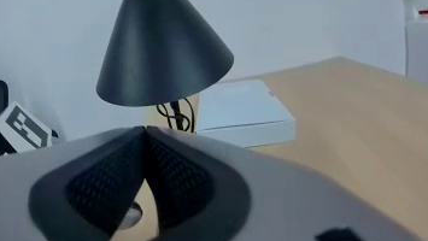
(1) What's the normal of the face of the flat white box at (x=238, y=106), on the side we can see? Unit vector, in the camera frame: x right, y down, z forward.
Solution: x=-0.10, y=-0.88, z=-0.46
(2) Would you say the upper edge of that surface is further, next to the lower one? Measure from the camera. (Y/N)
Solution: Y
